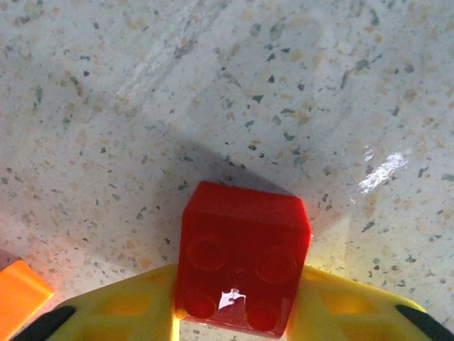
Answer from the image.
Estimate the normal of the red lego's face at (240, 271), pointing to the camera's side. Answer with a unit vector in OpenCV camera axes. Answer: x=-0.10, y=0.28, z=-0.96
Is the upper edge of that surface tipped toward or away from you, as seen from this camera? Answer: toward
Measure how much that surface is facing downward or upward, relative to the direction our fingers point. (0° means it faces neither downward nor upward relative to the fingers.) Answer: 9 degrees up
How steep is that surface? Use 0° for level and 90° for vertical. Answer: 3 degrees
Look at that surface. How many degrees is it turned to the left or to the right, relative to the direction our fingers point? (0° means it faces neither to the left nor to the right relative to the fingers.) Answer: 5 degrees left
